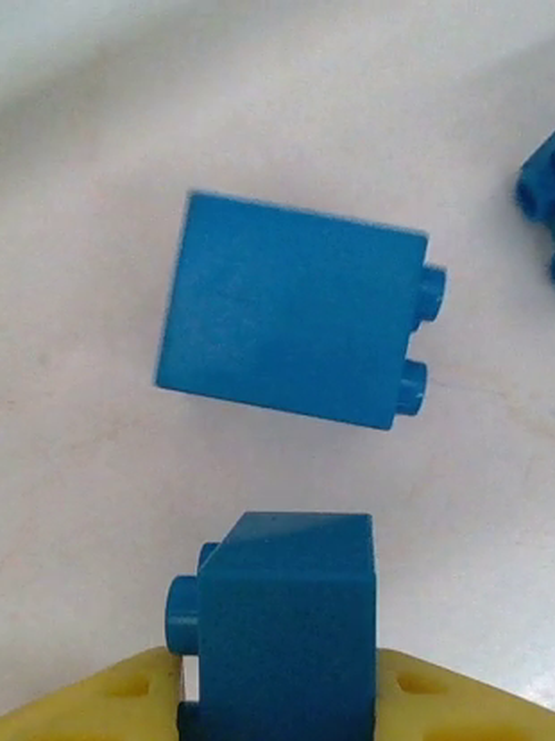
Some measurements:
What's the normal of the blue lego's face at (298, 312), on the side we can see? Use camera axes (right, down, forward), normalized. x=-0.01, y=-0.05, z=-1.00
